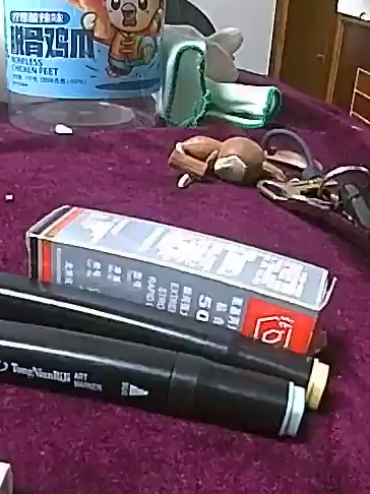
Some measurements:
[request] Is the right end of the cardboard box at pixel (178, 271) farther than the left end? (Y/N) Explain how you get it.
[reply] Ends: right (325, 320); left (27, 235)
Axis, left to right (right, down, forward): x=0.94, y=0.25, z=-0.25
Result: N
